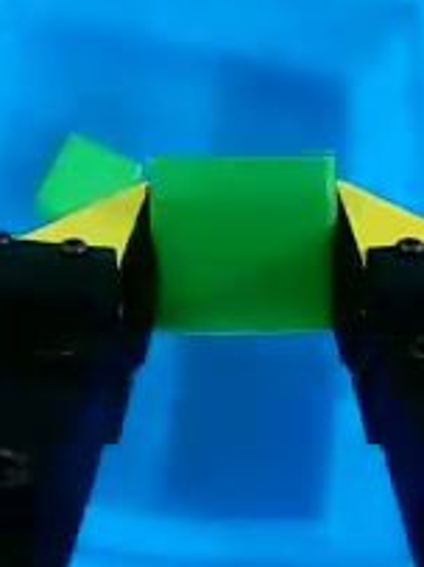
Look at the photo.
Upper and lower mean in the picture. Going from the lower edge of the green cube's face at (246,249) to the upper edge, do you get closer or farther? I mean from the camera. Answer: closer
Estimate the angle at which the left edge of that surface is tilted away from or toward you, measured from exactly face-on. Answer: 2 deg away
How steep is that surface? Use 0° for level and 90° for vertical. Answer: 30 deg
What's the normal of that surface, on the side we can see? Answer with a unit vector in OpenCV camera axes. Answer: [-0.09, 0.30, -0.95]
